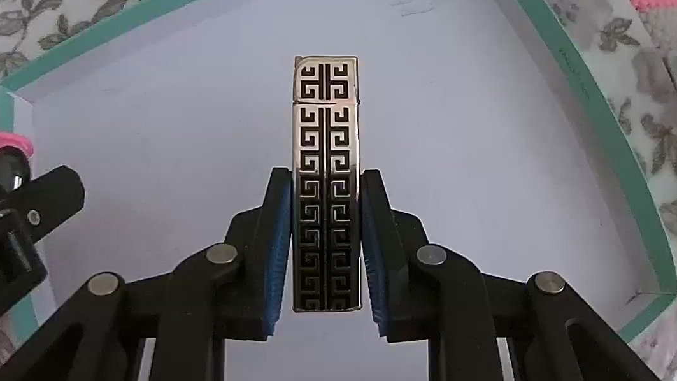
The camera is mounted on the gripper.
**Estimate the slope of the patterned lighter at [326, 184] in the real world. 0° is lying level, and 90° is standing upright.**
4 degrees

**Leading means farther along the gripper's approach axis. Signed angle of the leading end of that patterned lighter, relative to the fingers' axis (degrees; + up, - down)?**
55

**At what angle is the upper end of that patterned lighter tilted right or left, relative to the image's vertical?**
0 degrees

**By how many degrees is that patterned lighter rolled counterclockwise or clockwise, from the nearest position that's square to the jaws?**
0 degrees

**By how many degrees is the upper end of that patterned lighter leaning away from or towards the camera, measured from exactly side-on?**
5 degrees away

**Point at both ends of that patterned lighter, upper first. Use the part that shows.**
[325, 55] and [327, 313]

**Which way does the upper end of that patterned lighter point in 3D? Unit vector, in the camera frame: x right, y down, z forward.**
[-0.01, -1.00, 0.07]

